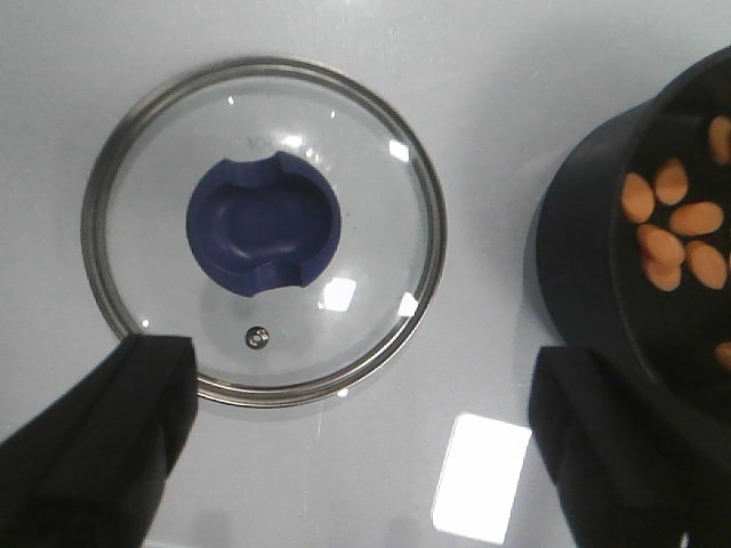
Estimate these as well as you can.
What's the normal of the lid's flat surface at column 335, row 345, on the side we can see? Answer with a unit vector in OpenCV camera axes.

[0.09, 0.00, -1.00]

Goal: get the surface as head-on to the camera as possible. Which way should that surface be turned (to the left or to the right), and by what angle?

Turn it 2 deg left.

